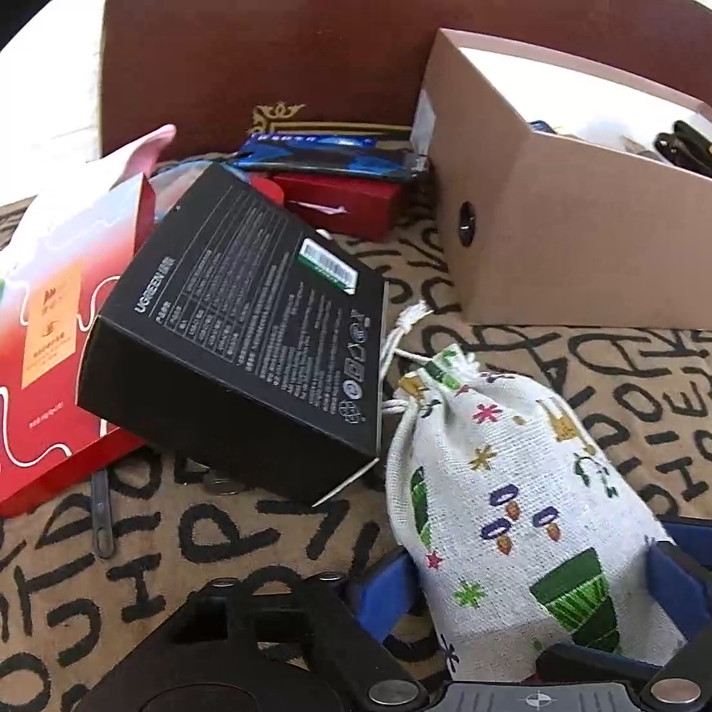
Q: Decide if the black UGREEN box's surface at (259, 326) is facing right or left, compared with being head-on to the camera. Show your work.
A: Normal (right, down, forward): [0.62, -0.52, -0.59]
Result: Right.
